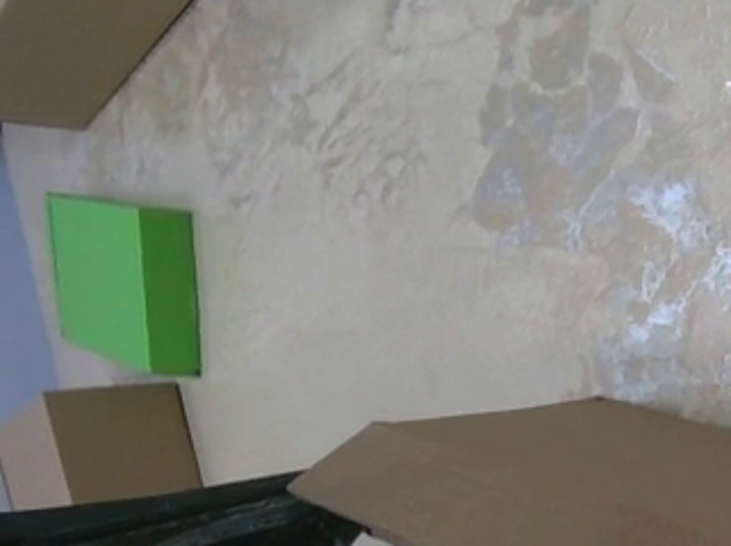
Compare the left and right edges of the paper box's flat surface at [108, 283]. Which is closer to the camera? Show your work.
Normal (right, down, forward): (-0.86, 0.01, -0.51)
Result: The right edge.
